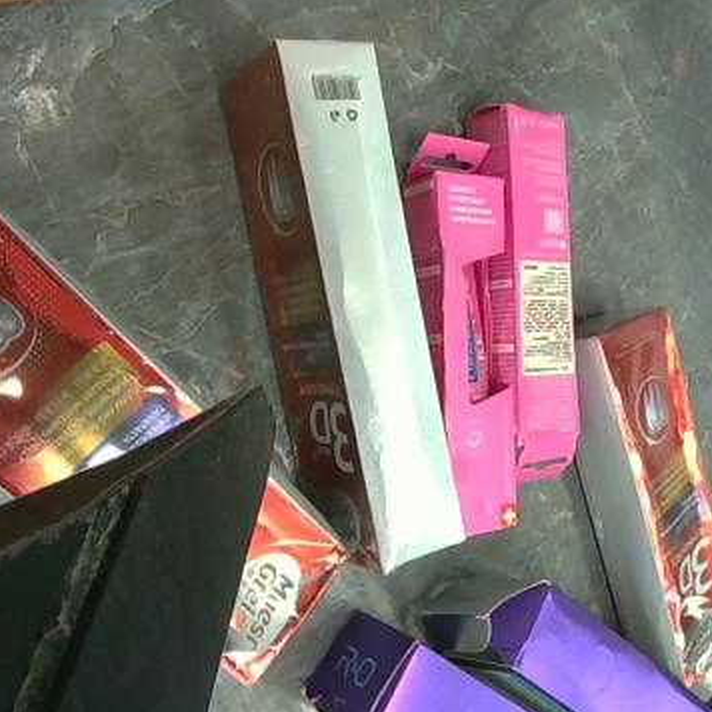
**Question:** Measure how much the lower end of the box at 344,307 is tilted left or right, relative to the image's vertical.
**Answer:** right by 11 deg

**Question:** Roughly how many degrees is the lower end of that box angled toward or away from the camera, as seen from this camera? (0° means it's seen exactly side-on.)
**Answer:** away by 1 deg

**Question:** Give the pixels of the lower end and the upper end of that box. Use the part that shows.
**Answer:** 395,569 and 293,39

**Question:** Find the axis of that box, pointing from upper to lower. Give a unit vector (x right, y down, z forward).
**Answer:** (0.19, 0.98, 0.08)

